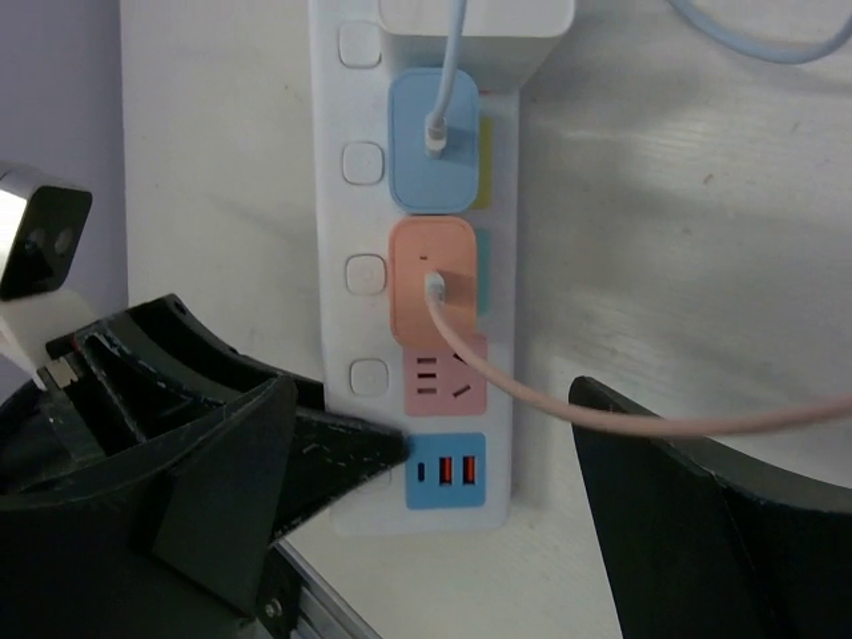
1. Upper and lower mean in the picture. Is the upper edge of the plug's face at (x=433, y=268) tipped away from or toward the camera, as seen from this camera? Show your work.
Normal (right, down, forward): (-0.08, 0.25, -0.97)
Result: toward the camera
